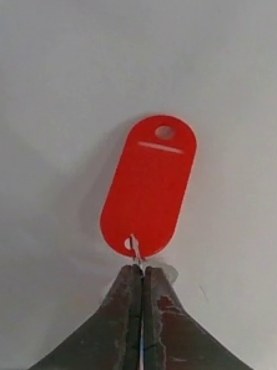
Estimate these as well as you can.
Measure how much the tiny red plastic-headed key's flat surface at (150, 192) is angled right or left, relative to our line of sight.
1° right

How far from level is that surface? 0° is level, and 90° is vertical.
8°

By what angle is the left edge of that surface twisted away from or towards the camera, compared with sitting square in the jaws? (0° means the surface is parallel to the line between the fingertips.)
1° towards

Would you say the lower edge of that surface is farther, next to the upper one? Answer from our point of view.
no

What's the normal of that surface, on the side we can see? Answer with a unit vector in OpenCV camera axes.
x=-0.01, y=-0.21, z=-0.98

